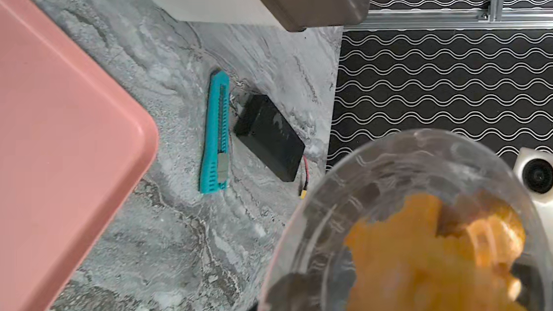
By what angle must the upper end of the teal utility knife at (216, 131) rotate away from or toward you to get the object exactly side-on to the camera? Turn it 4 degrees toward me
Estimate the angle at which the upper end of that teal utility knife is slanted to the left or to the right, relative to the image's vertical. 3 degrees right
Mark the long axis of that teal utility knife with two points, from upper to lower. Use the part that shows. (220, 70) and (213, 193)
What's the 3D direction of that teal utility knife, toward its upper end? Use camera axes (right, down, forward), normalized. (0.00, -1.00, 0.00)
